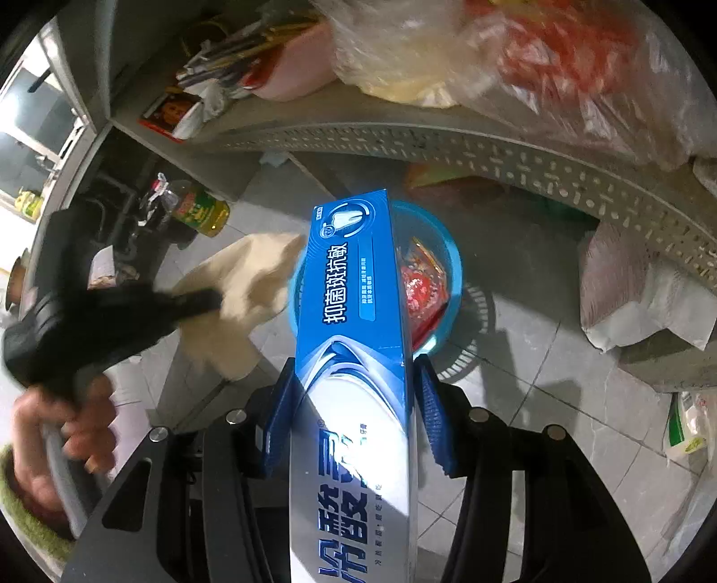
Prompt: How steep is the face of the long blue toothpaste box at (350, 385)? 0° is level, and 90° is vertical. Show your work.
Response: Normal (right, down, forward): x=-0.28, y=-0.50, z=-0.82
Up: x=-0.46, y=-0.29, z=-0.84
Result: 16°

